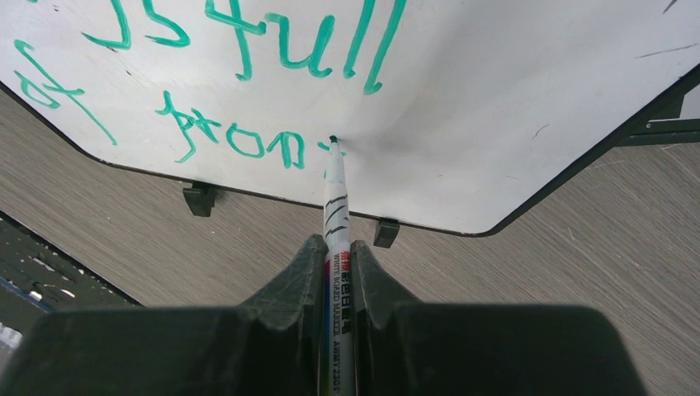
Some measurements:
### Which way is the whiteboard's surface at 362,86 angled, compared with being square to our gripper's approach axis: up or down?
down

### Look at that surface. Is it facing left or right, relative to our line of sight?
left

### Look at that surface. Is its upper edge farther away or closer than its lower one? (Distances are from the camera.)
closer

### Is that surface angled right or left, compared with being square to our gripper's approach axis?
left

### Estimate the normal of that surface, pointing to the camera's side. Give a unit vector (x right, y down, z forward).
[-0.19, 0.90, -0.40]

